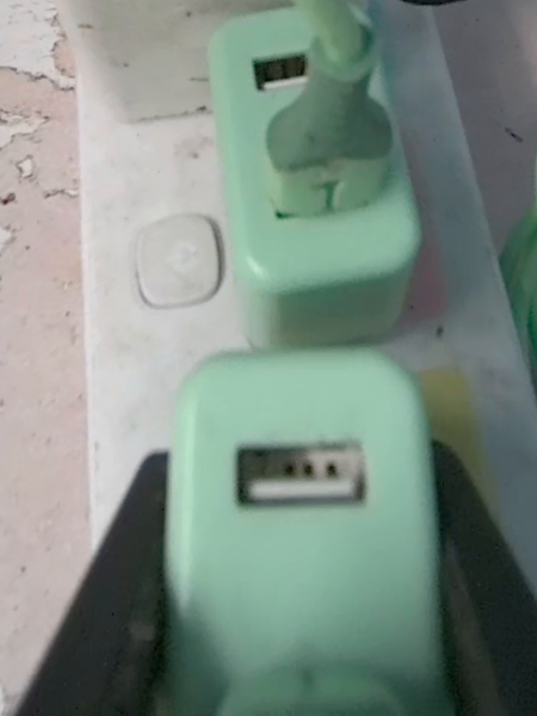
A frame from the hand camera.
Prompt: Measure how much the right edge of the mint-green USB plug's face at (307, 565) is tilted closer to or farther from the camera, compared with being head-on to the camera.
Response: 2 deg farther

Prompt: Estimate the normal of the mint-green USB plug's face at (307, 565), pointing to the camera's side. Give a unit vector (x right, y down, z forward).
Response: [0.00, -0.13, -0.99]

